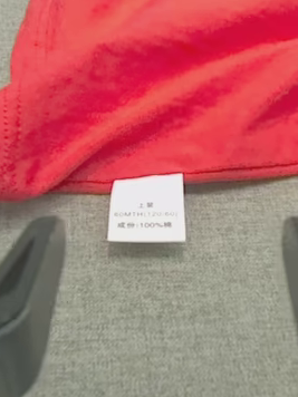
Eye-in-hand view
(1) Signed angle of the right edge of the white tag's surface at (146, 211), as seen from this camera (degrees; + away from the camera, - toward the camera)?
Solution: -2
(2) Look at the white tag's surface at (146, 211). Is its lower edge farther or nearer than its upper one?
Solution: nearer
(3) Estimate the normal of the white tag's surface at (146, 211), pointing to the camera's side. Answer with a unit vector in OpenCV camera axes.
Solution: x=-0.03, y=-0.62, z=-0.78
